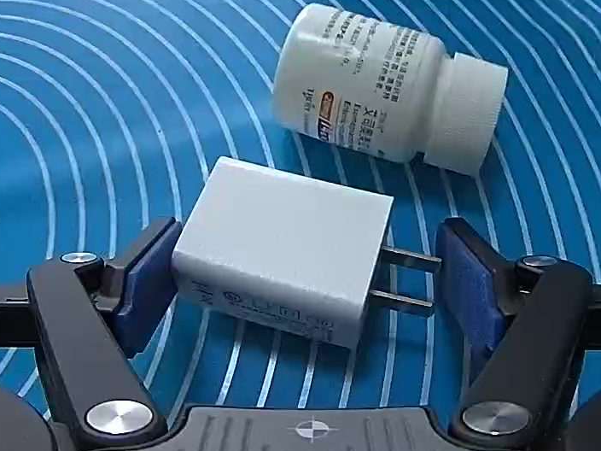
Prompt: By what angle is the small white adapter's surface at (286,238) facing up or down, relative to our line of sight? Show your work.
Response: Normal (right, down, forward): [0.01, -0.46, -0.89]
Result: up by 26°

